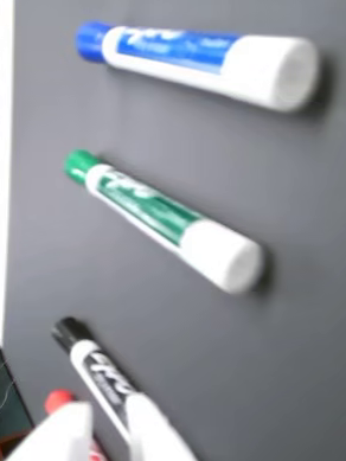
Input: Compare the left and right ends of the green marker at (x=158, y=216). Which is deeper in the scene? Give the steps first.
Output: Ends: left (x=67, y=157); right (x=258, y=281)
Axis, right to left (right, down, forward): (-0.62, -0.42, 0.66)
Result: left
